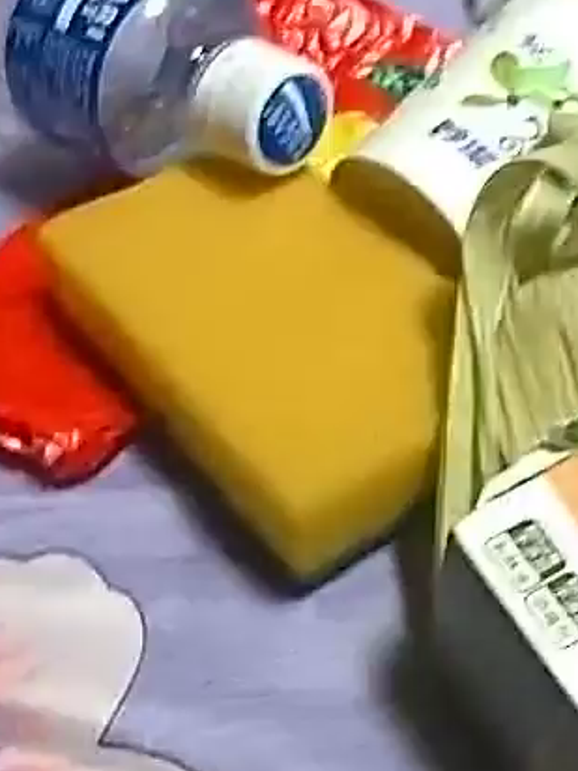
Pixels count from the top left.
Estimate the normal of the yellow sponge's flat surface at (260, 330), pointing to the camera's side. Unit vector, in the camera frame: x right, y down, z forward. [-0.12, -0.56, -0.82]
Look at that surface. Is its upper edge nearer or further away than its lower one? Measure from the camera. Further away.
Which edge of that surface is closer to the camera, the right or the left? Right.
